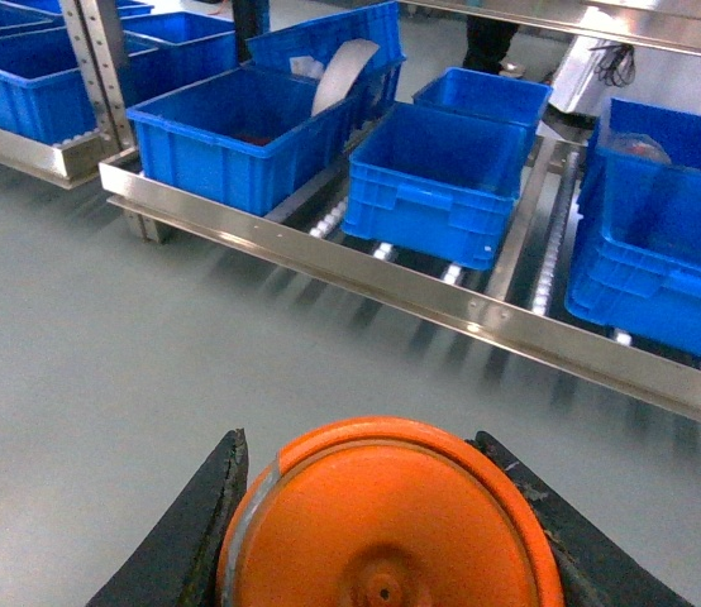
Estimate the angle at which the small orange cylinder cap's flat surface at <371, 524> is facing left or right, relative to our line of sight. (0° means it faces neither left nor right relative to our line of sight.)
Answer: right by 3 degrees
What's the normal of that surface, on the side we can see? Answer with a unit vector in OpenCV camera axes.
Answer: [0.01, -0.43, -0.90]
